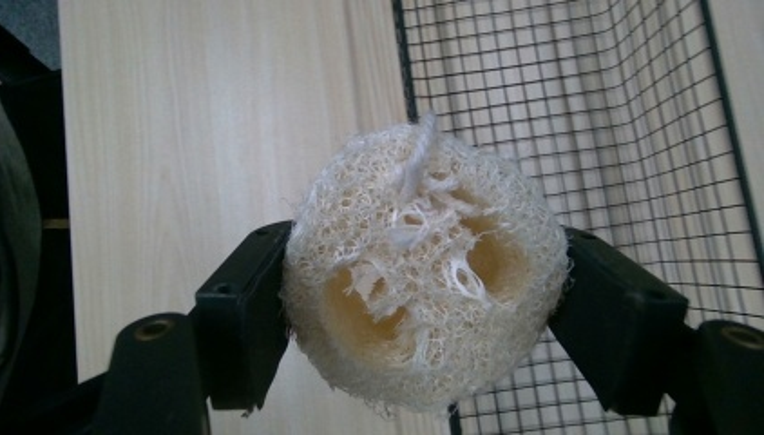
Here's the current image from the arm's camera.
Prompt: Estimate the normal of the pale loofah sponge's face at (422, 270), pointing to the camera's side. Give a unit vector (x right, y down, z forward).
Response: (0.00, 0.16, -0.99)

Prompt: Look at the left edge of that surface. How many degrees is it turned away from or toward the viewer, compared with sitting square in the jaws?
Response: Away by 1 degree

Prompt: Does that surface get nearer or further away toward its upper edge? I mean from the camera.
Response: Nearer

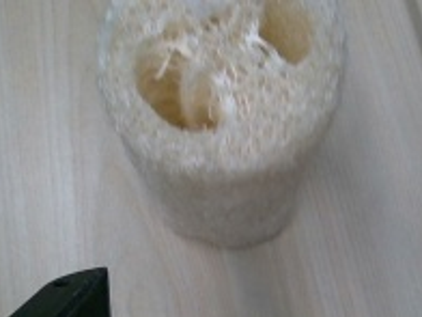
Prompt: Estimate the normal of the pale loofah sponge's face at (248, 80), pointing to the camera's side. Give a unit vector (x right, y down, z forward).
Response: (0.00, -0.20, -0.98)

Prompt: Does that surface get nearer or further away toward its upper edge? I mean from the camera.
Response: Further away

